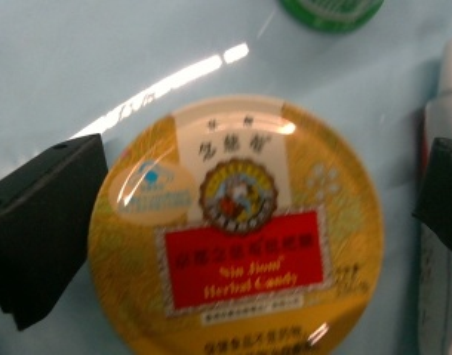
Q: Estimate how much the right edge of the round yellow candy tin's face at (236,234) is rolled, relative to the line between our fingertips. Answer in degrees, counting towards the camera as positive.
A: -7
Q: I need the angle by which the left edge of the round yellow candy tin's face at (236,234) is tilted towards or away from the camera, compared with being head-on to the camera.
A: 5° towards
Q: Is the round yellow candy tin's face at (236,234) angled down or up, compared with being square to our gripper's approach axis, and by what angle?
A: 17° up
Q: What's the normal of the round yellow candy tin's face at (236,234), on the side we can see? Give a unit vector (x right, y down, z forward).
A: (0.06, 0.00, -1.00)
